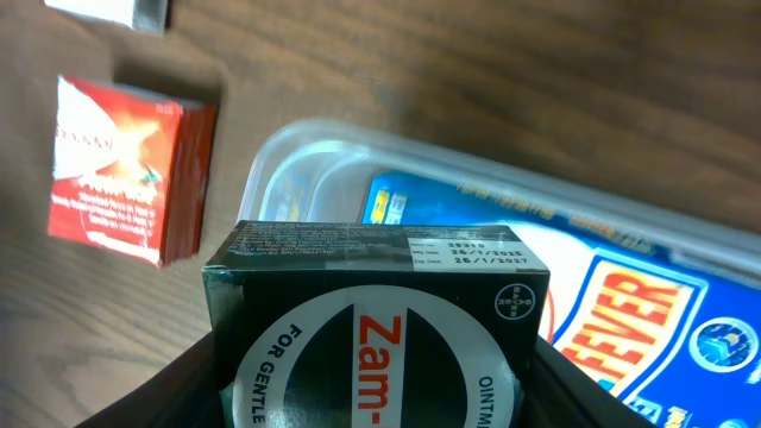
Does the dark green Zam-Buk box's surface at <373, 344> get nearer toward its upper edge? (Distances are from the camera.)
Yes

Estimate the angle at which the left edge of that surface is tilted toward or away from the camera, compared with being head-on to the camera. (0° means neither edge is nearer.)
2 degrees toward

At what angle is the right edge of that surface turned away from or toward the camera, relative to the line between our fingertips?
2 degrees away

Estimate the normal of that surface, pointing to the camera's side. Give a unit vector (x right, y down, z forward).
(0.04, 0.26, -0.96)

